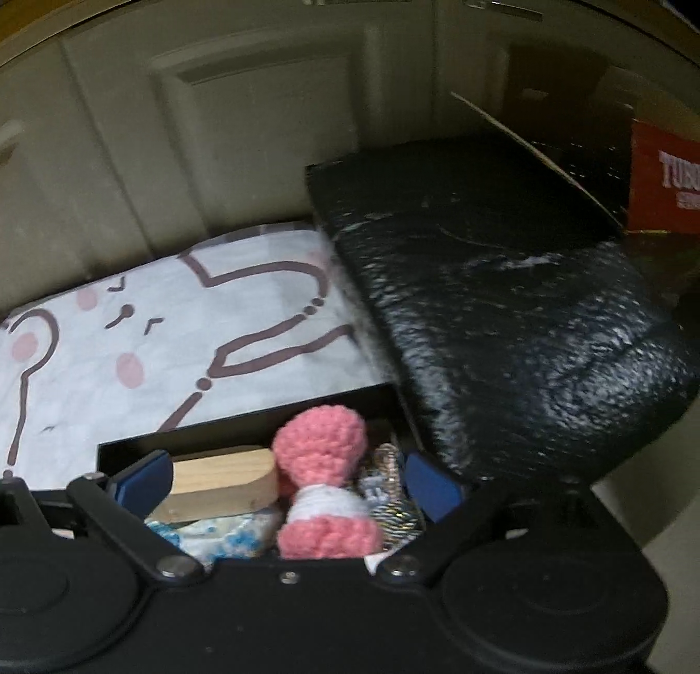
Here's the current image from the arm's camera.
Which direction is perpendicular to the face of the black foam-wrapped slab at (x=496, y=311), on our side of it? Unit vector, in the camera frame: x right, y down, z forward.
(-0.09, -0.55, -0.83)

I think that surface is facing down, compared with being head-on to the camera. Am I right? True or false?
False

